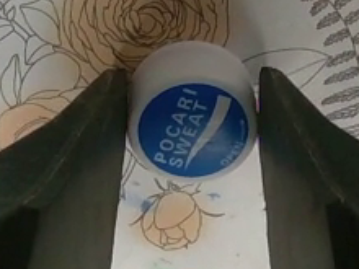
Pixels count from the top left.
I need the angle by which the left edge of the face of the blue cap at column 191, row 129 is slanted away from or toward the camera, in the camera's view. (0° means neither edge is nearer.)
3° toward the camera.
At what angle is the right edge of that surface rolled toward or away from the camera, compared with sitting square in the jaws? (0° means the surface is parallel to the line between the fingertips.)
3° away from the camera.
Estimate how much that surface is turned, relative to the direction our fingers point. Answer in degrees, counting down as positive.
-28
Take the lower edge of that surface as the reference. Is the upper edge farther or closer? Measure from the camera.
Closer.
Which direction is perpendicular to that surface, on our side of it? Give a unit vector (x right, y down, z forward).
x=0.03, y=0.56, z=-0.83
